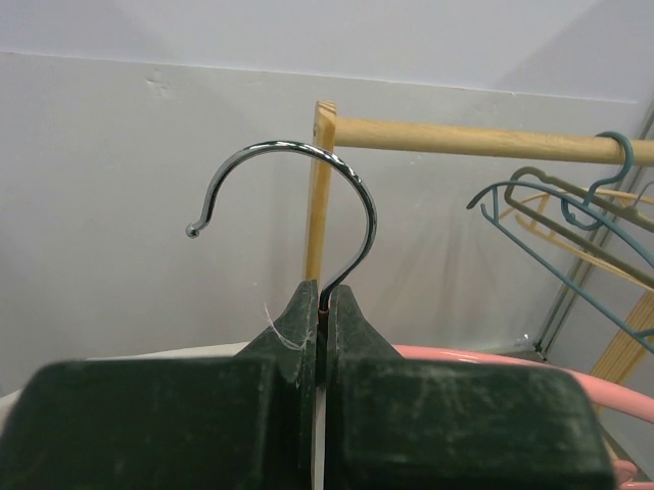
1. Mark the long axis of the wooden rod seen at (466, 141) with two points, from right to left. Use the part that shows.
(624, 153) and (334, 130)
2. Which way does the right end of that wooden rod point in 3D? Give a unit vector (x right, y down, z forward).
(0.99, 0.04, 0.13)
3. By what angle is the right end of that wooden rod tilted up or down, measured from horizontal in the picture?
5° down
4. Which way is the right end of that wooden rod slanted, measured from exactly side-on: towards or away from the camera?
away
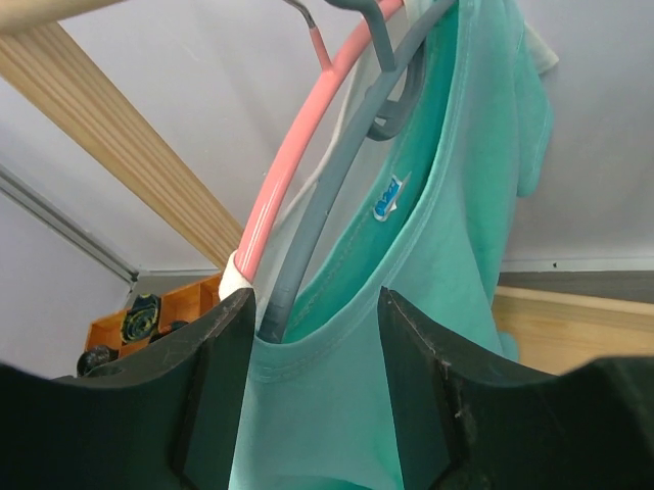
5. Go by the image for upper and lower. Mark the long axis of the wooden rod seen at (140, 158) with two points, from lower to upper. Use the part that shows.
(235, 255) and (11, 27)
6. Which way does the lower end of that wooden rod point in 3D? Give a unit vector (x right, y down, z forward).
(0.34, 0.54, 0.77)
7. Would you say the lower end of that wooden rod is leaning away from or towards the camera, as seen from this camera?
away
